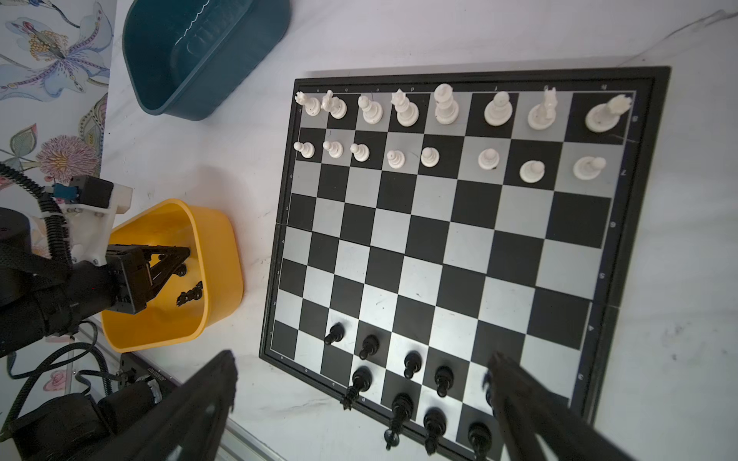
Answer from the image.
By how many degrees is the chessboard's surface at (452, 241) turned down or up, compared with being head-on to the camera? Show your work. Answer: Normal (right, down, forward): (-0.37, 0.04, -0.93)
Result: 4 degrees down
